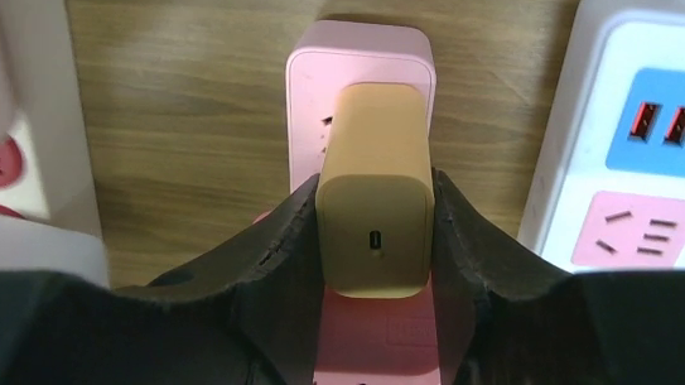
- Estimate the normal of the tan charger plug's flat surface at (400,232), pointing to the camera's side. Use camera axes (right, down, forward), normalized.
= x=-0.09, y=0.58, z=-0.81
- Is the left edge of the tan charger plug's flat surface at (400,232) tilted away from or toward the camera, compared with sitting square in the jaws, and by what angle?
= 0 degrees.
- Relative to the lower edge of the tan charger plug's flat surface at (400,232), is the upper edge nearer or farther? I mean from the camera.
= Nearer.
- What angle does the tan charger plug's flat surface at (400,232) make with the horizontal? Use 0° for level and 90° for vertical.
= 7 degrees.
